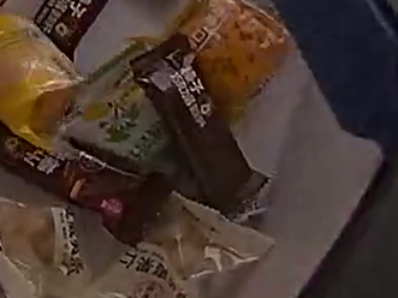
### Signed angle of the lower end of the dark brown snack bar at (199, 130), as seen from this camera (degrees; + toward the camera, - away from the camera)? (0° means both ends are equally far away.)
-24

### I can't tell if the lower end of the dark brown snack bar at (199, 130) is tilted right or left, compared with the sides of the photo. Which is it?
right

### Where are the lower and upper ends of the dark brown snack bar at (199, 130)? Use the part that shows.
(243, 212) and (153, 47)

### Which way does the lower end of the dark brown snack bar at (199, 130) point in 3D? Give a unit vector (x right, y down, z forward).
(0.44, 0.79, 0.42)

